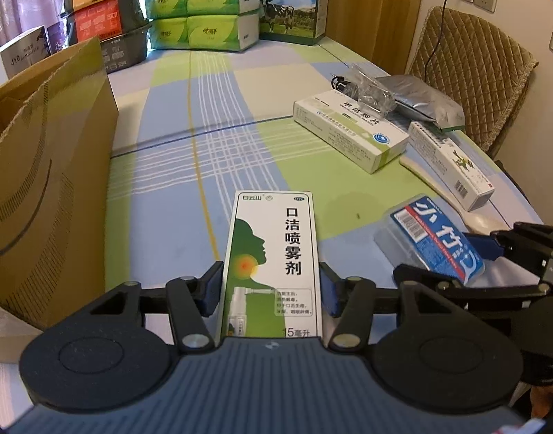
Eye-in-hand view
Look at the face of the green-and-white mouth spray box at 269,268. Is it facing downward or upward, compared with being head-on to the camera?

Up.

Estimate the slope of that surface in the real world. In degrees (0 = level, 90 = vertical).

3 deg.

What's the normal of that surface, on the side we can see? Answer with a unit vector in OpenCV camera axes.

x=0.02, y=-0.63, z=-0.77

